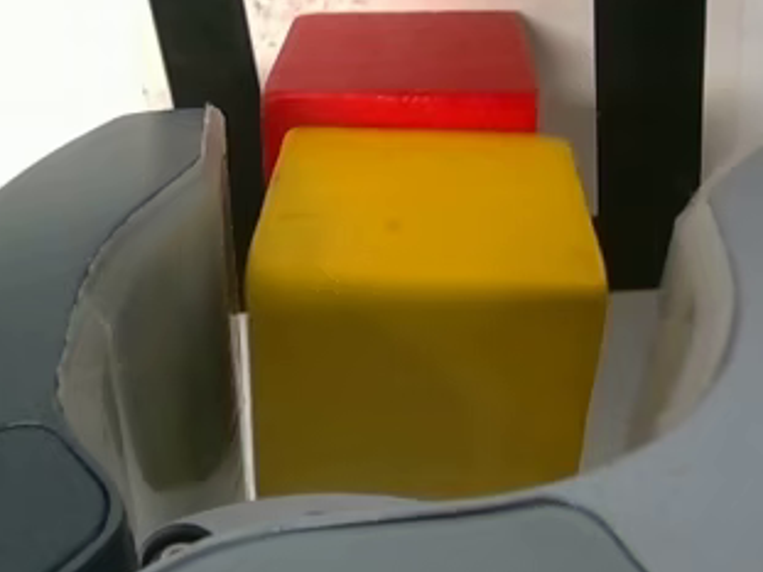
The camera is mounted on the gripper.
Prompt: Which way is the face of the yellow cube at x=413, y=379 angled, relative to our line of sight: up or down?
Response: down

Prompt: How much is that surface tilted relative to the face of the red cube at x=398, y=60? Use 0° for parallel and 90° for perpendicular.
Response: 81°

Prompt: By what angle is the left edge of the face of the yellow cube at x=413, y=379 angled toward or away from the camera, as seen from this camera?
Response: toward the camera by 4°

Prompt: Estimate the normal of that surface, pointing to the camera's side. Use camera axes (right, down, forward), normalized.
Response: (0.04, 0.44, -0.90)

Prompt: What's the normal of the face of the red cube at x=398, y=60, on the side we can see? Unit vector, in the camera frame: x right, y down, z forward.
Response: (0.00, -0.82, -0.57)

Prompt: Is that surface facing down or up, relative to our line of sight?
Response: up

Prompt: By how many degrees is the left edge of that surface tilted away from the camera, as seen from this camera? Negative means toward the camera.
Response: 1

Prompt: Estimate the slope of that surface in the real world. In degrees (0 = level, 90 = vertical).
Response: 89°

